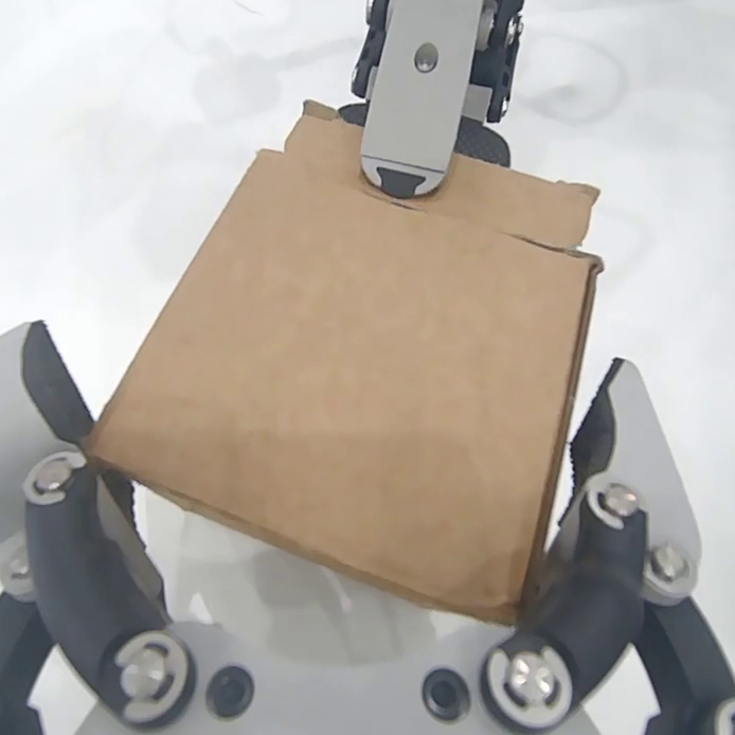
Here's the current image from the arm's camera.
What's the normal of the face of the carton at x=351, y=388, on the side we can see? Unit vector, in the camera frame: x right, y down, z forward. x=0.08, y=-0.39, z=-0.92
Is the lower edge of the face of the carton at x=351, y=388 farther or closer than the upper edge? closer
